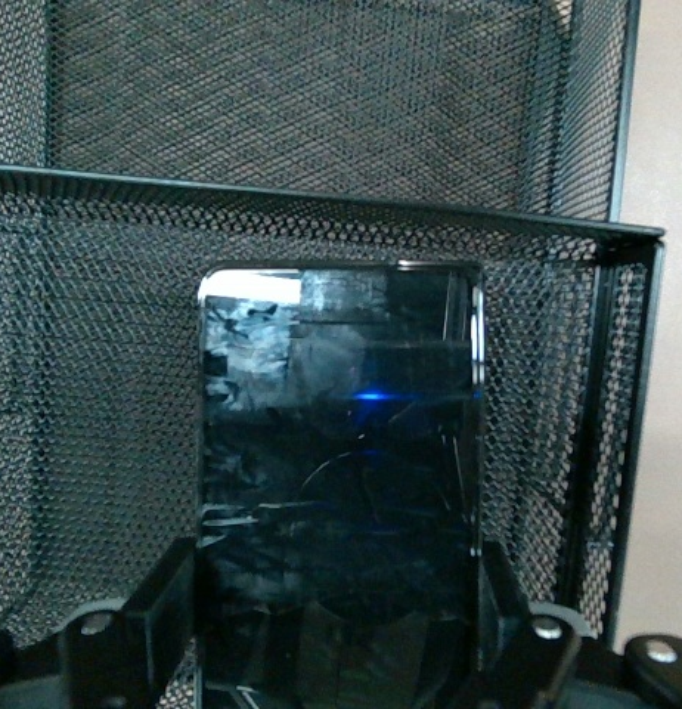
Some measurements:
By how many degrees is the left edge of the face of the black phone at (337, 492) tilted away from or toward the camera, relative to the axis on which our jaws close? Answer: 0 deg
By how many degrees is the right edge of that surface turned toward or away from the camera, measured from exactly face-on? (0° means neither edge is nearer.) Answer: 4 deg toward
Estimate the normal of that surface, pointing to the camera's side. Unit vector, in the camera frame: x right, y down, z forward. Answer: [-0.06, 0.02, -1.00]
